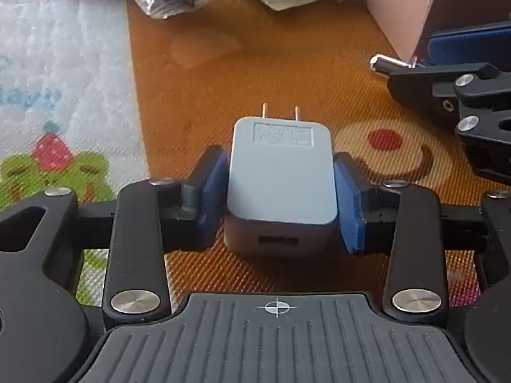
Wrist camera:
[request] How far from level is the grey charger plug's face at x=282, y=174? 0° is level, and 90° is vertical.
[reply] 8 degrees.
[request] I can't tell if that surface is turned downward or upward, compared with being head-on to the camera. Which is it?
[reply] Upward.
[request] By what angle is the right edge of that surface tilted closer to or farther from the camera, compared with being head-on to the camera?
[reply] 4 degrees farther from the camera.
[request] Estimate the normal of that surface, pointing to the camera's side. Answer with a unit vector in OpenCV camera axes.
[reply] [0.02, -0.63, -0.77]
